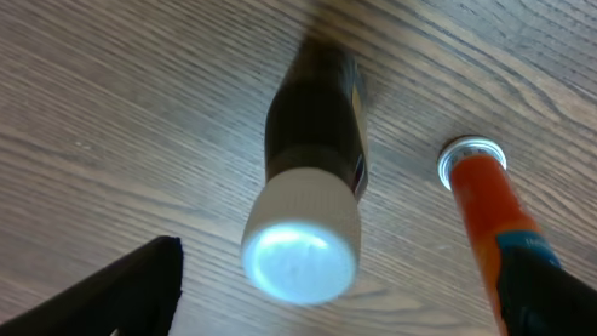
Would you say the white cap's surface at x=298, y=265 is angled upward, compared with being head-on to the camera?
No
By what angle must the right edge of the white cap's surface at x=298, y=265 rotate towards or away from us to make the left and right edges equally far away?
Turn it away from us by 11°
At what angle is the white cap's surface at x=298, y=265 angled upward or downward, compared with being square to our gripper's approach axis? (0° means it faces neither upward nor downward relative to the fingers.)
Up by 2°
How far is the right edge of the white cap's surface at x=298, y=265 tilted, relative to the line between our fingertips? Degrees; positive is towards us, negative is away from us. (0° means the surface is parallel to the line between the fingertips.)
3
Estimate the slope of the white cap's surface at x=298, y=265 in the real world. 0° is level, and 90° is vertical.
2°
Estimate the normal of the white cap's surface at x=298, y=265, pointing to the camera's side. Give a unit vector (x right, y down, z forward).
x=-0.15, y=0.52, z=-0.84
